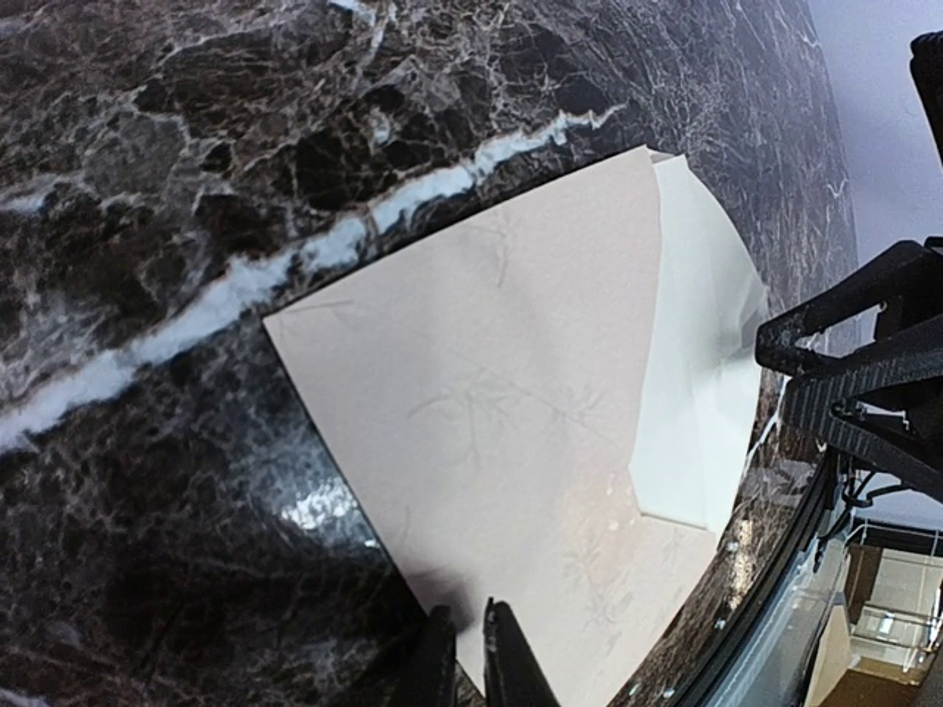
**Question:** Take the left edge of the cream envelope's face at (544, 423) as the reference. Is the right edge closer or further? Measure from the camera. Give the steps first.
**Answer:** Normal (right, down, forward): (0.63, 0.04, -0.77)
Result: further

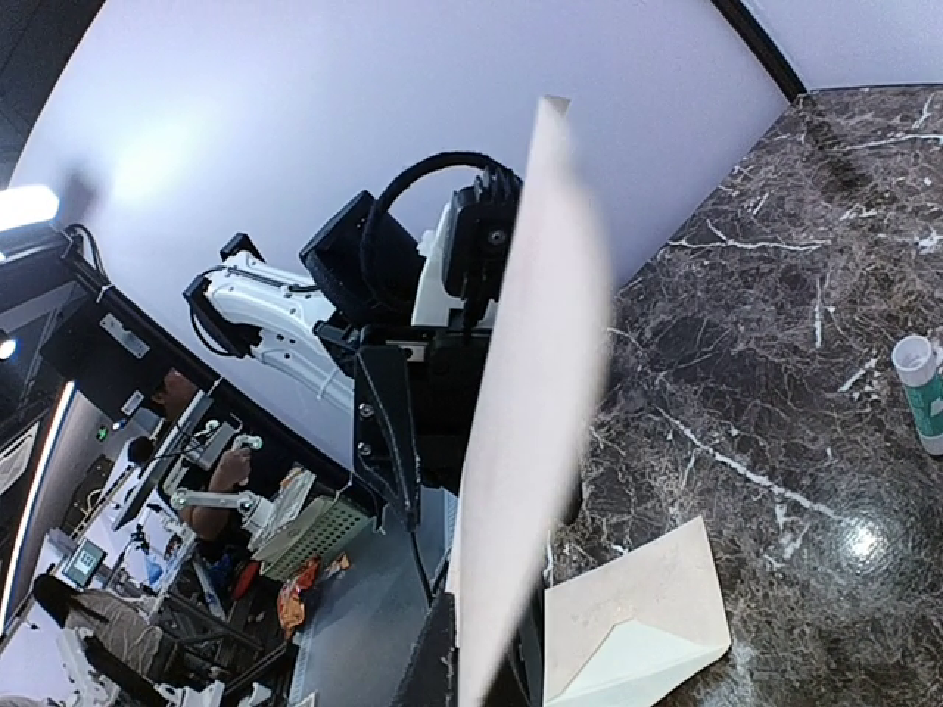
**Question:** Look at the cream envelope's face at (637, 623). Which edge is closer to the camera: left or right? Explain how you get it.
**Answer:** Normal (right, down, forward): (-0.73, -0.62, -0.30)
Result: right

